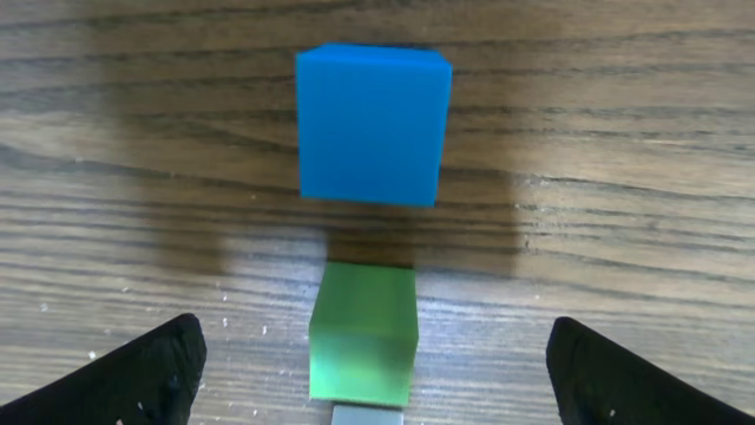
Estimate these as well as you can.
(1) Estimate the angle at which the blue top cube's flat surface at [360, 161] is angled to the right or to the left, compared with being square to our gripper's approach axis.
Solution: 3 degrees to the left
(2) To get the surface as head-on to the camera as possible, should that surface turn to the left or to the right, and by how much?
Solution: Turn it 7 degrees to the right
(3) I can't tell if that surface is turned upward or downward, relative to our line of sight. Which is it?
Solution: Downward
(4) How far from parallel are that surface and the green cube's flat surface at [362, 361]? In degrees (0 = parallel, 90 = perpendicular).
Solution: 2 degrees
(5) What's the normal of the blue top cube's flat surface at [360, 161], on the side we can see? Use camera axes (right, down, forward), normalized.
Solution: (-0.07, 0.41, -0.91)
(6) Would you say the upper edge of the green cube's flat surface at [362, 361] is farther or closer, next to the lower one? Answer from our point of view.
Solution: Closer
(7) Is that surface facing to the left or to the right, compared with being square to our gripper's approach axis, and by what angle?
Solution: 2 degrees to the left
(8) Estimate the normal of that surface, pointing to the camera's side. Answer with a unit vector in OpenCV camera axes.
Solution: (-0.04, 0.40, -0.91)
